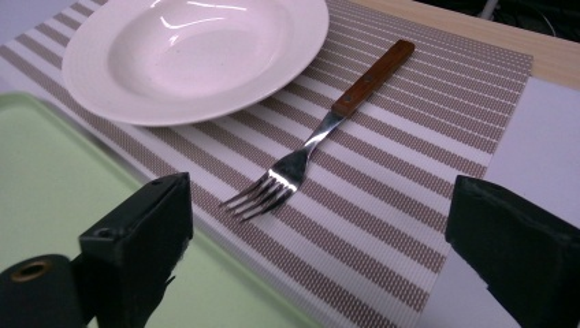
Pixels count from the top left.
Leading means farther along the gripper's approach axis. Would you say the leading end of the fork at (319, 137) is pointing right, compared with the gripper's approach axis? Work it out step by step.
Ends: upper (407, 40); lower (239, 225)
Axis, lower to upper (right, down, forward): x=0.64, y=-0.71, z=0.30
Fingers: x=-0.01, y=-0.31, z=0.95
Result: Yes
